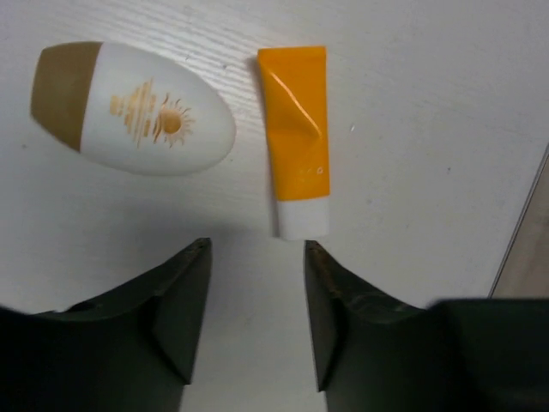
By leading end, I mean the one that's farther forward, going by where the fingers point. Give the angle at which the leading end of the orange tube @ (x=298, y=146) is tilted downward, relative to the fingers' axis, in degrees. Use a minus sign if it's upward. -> -53
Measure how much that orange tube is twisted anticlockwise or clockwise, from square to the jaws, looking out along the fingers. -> anticlockwise by 8°
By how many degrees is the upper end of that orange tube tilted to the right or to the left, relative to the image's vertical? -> left by 5°
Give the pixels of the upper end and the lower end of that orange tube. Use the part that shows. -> (x=290, y=45) and (x=306, y=238)
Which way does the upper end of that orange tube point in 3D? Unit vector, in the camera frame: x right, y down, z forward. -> [-0.10, -0.97, -0.22]
